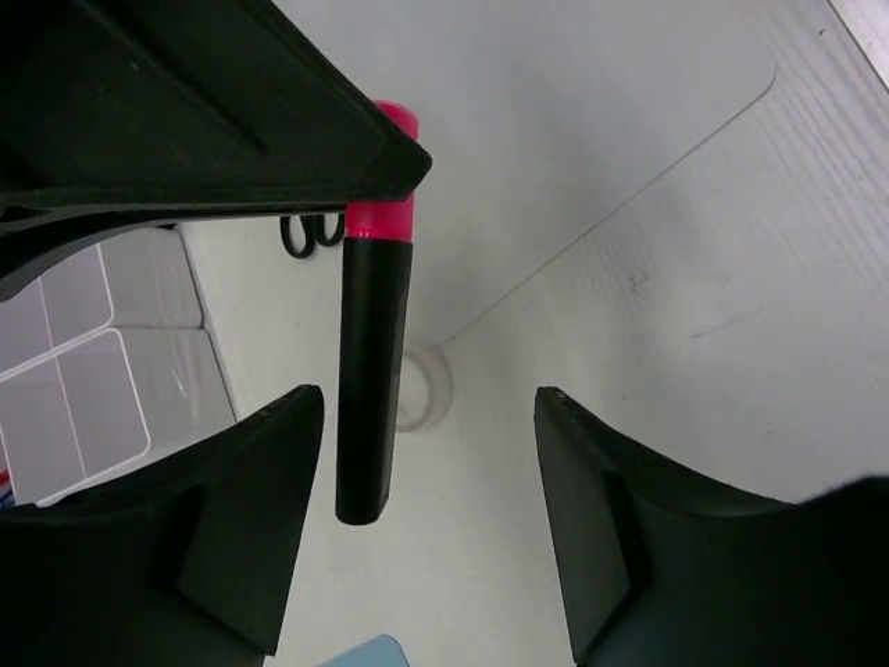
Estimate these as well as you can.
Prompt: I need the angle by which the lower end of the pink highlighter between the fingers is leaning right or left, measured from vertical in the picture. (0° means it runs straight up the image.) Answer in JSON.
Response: {"direction": "left", "degrees": 4}

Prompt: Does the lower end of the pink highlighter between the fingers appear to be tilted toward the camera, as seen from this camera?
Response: No.

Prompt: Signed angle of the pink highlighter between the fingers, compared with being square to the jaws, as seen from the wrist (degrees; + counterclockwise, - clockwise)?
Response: -7

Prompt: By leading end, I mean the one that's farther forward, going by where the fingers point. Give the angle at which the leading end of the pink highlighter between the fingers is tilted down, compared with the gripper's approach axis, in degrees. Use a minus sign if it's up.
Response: -48

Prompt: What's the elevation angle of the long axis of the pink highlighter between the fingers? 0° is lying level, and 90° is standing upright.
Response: 4°.

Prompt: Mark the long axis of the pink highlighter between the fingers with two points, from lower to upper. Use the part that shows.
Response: column 359, row 524 and column 381, row 192

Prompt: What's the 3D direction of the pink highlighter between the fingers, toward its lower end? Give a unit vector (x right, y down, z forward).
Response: (-0.09, 0.99, 0.14)

